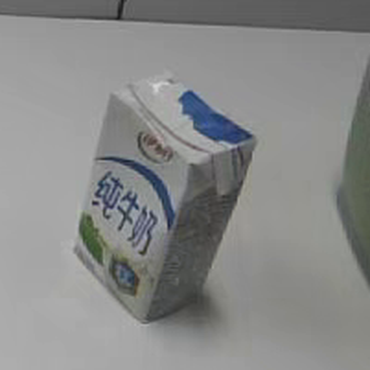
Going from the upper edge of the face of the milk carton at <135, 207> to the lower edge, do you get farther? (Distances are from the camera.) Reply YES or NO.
YES
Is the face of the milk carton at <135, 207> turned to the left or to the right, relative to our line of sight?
left
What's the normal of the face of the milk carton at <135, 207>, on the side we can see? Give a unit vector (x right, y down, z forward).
[-0.73, 0.18, -0.66]
